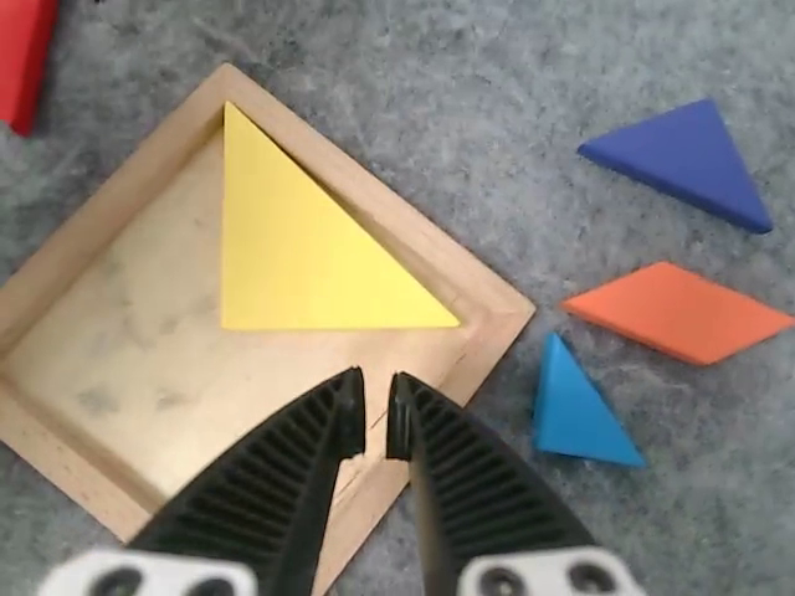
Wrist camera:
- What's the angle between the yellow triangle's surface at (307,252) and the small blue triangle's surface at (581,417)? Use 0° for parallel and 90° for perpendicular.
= 2°
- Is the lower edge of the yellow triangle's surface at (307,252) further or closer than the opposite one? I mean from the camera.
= Closer
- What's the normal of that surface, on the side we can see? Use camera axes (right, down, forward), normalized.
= (0.06, -0.14, -0.99)
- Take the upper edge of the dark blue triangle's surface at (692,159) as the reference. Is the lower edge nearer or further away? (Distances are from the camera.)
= Nearer
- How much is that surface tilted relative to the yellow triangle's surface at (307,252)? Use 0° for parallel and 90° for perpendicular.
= 1°
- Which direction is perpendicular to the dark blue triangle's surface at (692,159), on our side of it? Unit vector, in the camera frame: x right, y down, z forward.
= (0.05, -0.13, -0.99)
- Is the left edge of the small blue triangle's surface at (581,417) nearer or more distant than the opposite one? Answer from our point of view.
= Nearer
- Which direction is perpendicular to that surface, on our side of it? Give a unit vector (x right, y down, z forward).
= (0.07, -0.11, -0.99)
